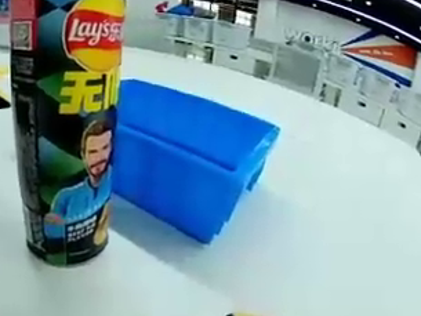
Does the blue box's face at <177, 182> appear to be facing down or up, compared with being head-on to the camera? Down
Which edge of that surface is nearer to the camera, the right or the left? Right
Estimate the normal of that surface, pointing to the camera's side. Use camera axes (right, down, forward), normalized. x=-0.41, y=0.37, z=-0.83
